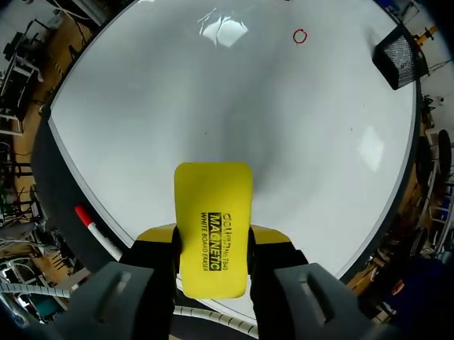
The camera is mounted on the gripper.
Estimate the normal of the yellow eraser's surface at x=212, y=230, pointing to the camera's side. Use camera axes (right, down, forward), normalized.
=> [0.08, -0.02, -1.00]
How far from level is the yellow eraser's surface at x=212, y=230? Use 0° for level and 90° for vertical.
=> 7 deg
